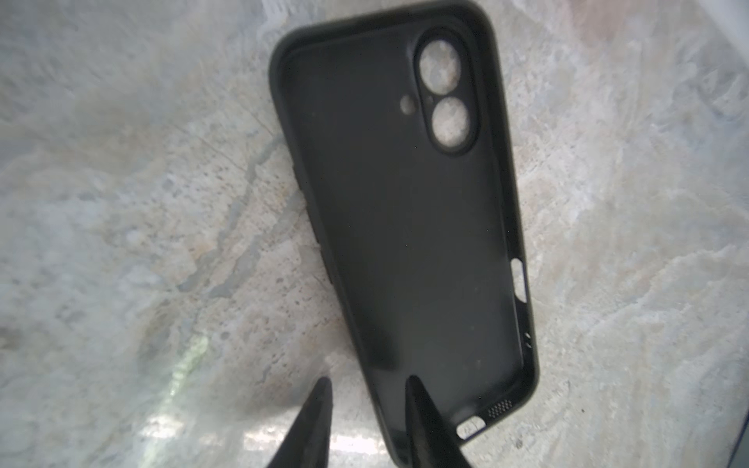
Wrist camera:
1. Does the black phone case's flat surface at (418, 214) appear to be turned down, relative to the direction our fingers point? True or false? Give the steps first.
Normal (right, down, forward): [0.32, 0.11, -0.94]
Fingers: [-0.03, -0.43, 0.90]
Result: False
